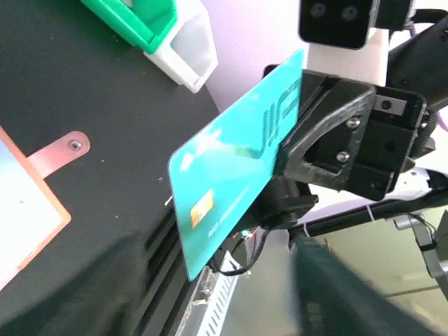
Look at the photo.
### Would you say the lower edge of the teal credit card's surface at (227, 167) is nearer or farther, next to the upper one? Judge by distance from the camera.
Farther.

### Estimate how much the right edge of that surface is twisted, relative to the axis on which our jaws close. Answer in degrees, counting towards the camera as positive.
-57

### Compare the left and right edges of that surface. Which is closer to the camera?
Left.

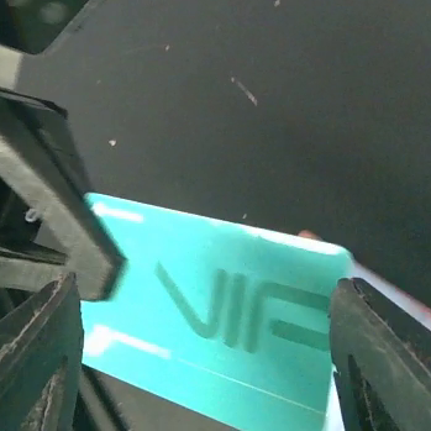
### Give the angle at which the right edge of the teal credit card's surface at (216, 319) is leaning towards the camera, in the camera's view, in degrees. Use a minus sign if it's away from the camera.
24

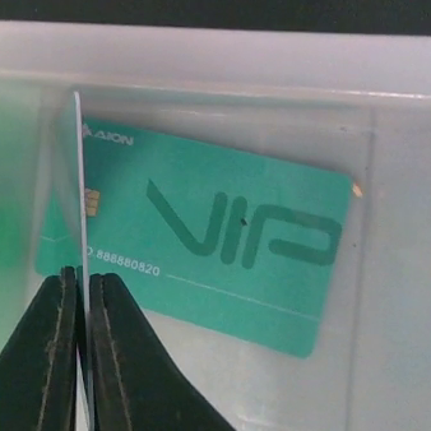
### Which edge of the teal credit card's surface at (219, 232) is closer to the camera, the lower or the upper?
Upper.

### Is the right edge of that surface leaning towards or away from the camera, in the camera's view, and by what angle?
1 degree away.

